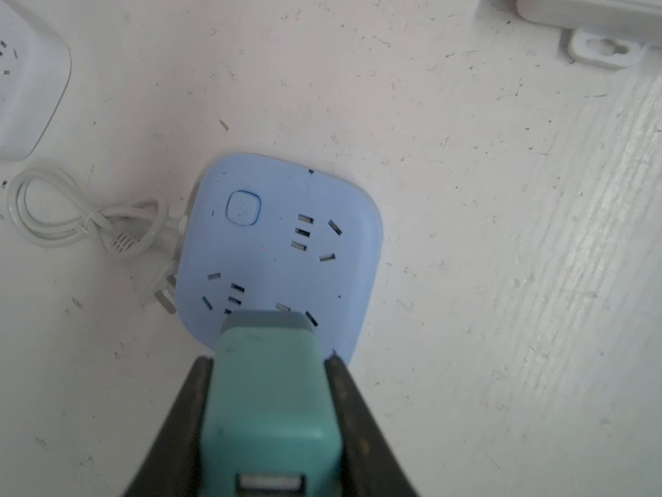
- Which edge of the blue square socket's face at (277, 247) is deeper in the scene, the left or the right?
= left
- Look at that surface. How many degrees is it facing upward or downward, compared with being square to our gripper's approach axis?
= 29° up
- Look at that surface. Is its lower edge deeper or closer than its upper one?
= deeper
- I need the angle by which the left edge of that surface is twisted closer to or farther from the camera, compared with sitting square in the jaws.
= 20° farther
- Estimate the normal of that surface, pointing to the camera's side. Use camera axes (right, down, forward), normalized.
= (-0.16, 0.16, -0.97)
